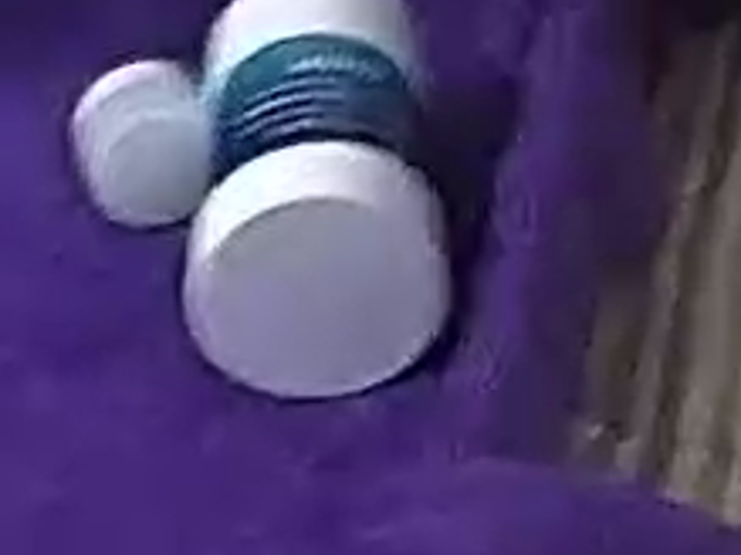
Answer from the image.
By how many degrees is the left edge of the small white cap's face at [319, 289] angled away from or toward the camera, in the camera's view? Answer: away by 1 degree
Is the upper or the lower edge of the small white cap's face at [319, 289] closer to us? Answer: upper
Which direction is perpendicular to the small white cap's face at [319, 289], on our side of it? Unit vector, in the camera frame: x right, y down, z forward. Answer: (0.01, 0.51, -0.86)
